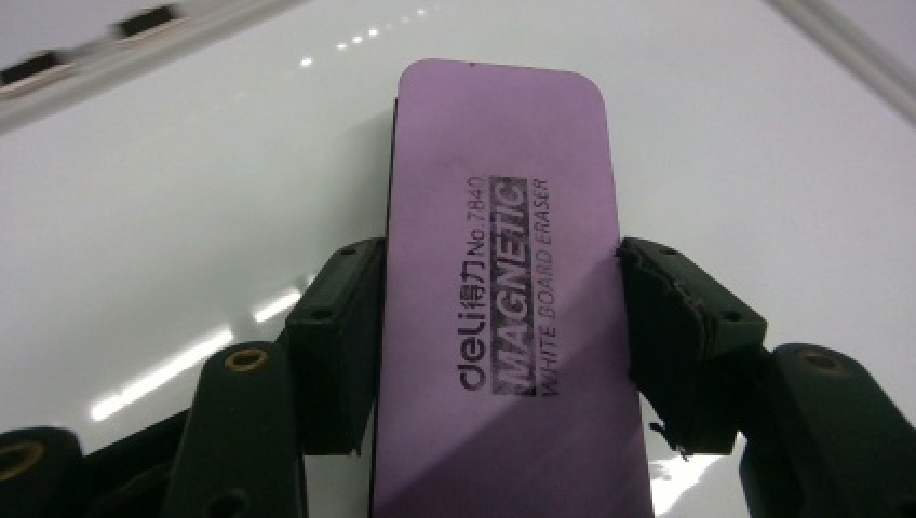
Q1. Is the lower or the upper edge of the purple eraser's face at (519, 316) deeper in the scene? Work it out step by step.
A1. Normal (right, down, forward): x=0.11, y=-0.34, z=-0.93
Result: upper

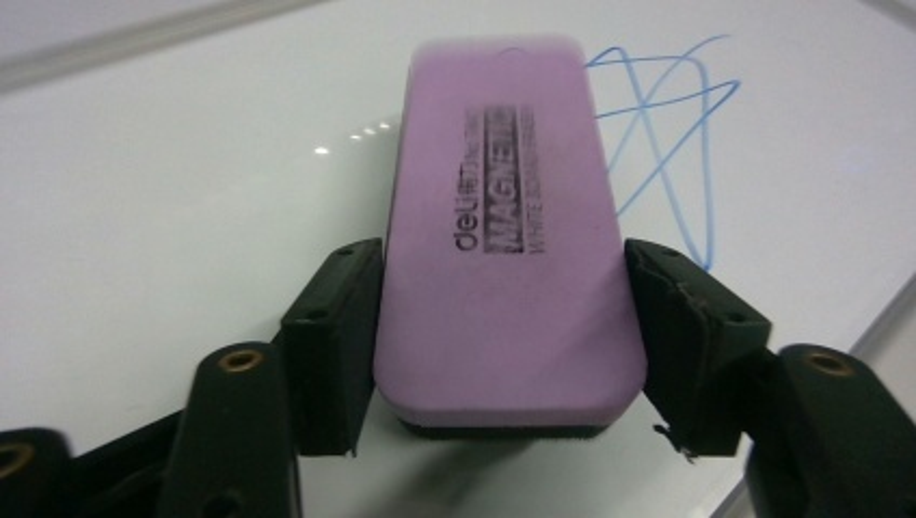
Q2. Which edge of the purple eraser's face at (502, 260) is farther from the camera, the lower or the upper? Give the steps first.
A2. Normal (right, down, forward): x=-0.01, y=-0.47, z=-0.88
Result: upper

